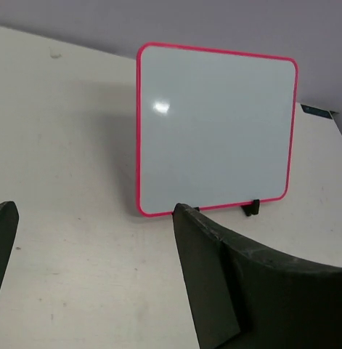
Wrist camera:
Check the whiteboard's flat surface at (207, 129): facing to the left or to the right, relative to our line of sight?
Right
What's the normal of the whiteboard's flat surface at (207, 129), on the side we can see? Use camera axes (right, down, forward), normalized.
(0.52, 0.12, -0.84)
